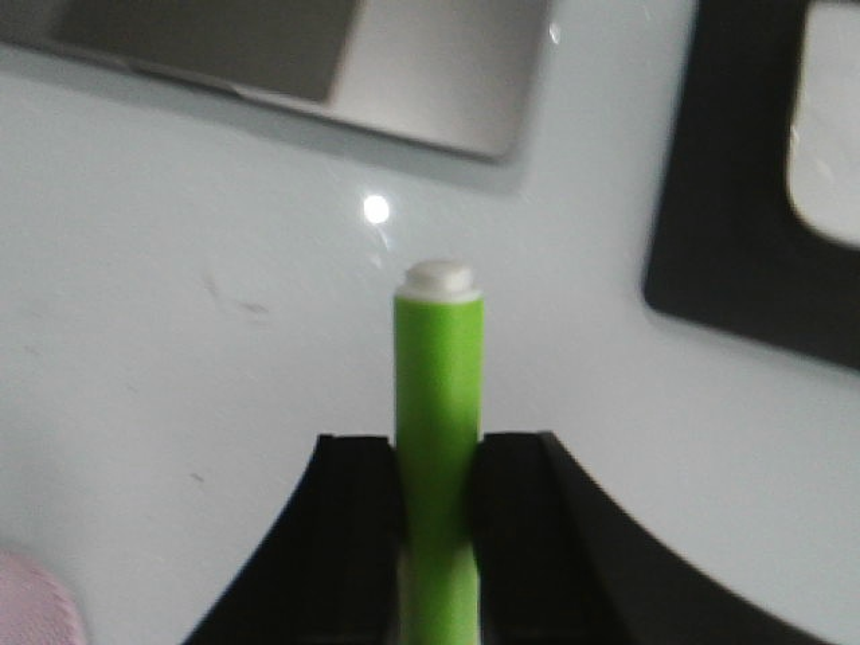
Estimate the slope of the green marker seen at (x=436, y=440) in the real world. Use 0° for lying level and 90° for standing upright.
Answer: 32°
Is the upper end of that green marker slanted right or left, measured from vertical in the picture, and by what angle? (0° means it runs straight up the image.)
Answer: 1° left
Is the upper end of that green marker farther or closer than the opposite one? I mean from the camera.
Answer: Closer
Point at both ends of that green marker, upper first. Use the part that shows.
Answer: (x=434, y=261) and (x=438, y=644)
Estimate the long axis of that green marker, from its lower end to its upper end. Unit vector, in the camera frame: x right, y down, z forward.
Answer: x=-0.01, y=-0.97, z=-0.25
